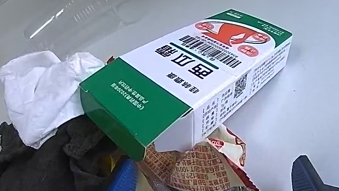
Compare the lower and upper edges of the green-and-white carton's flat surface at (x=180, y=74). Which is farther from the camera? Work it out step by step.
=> Normal (right, down, forward): x=-0.02, y=-0.73, z=-0.69
Result: Upper.
